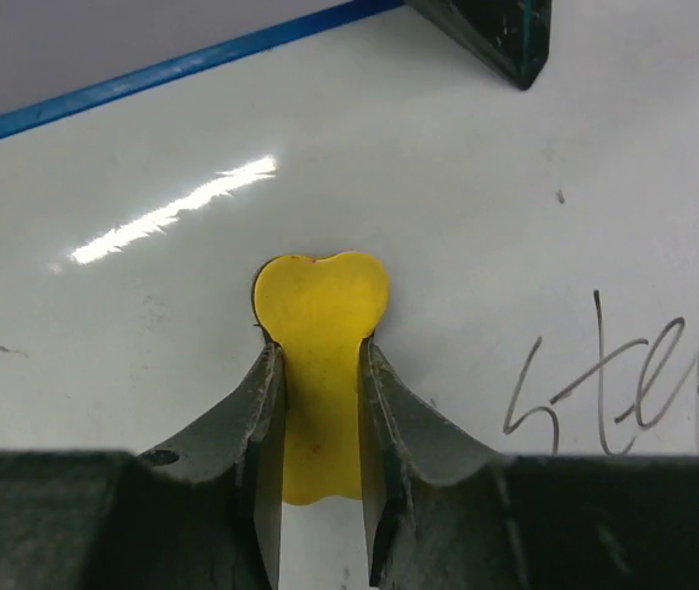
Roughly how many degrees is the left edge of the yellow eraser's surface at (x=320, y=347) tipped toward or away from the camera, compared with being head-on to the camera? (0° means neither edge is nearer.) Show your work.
Normal (right, down, forward): [0.20, 0.06, -0.98]
Result: toward by 9 deg
